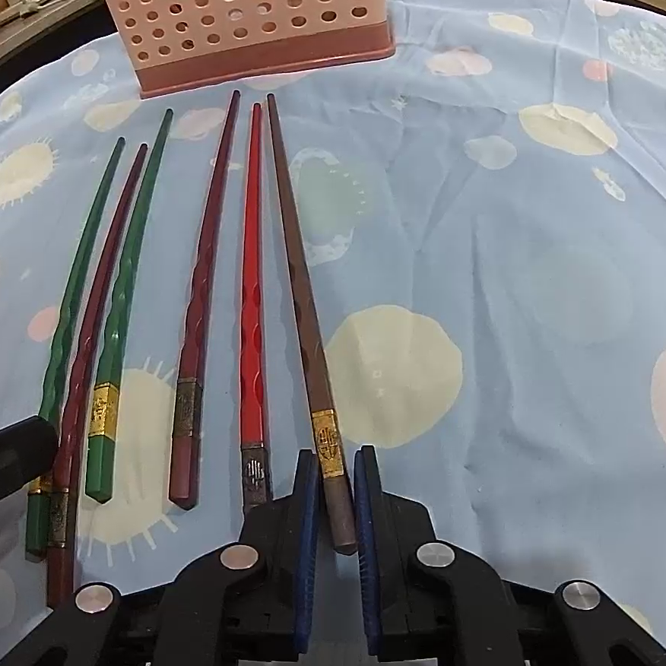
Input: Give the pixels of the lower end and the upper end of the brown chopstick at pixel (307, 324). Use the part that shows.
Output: (349, 555) and (270, 94)
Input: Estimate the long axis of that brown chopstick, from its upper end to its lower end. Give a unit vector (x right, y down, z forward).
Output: (0.17, 0.79, -0.59)
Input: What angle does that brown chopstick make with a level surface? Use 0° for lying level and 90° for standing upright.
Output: 1 deg
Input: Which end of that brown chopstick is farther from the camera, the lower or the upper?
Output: Upper
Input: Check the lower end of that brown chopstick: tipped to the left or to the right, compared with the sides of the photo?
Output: Right
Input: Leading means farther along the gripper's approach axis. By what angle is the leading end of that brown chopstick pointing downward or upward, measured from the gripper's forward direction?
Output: Up by 41 deg
